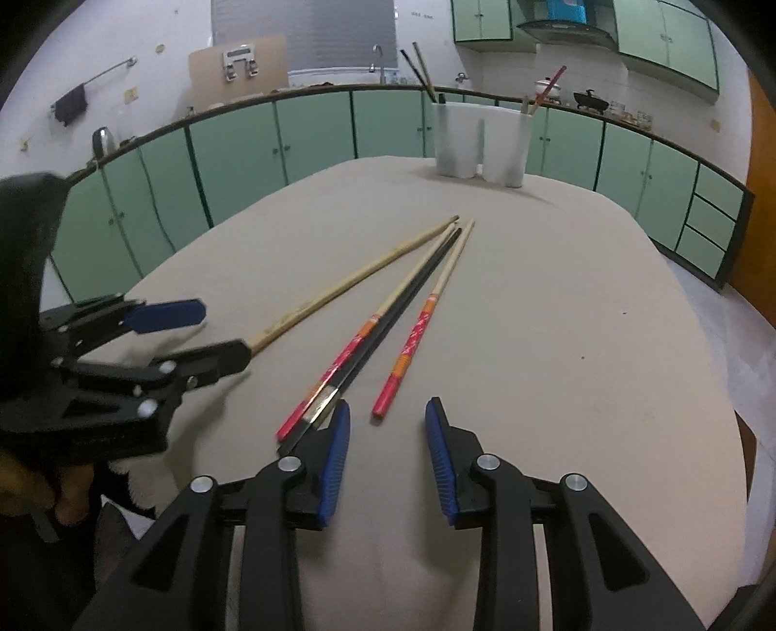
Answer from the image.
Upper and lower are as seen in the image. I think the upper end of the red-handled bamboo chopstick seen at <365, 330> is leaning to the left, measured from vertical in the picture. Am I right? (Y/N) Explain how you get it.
Ends: upper <456, 222>; lower <276, 439>
Result: N

